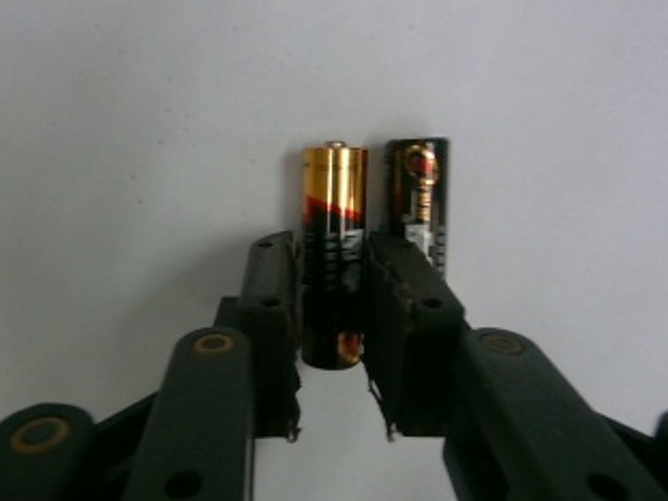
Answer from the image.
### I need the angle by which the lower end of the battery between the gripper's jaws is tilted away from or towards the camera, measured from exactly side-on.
away from the camera by 11 deg

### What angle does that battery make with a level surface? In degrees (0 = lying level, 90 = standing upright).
0 deg

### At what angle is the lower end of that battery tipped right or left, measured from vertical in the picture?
left by 1 deg

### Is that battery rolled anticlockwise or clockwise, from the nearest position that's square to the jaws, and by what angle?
0 deg

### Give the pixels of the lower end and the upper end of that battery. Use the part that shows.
(x=330, y=369) and (x=335, y=142)

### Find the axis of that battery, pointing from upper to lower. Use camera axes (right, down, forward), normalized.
x=-0.02, y=0.98, z=0.17

